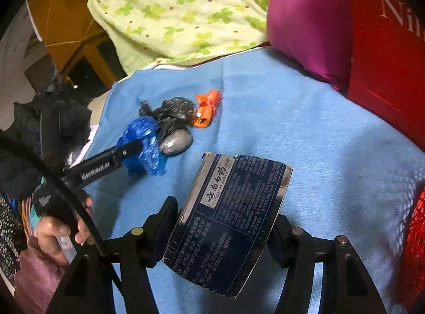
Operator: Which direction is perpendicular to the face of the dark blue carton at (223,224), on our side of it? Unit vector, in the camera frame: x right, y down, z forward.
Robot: [-0.28, -0.37, -0.88]
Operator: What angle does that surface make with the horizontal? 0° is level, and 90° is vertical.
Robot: 15°.
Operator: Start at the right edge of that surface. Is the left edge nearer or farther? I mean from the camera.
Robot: Farther.
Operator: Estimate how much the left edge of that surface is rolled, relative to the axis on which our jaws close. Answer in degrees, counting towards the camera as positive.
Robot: -16
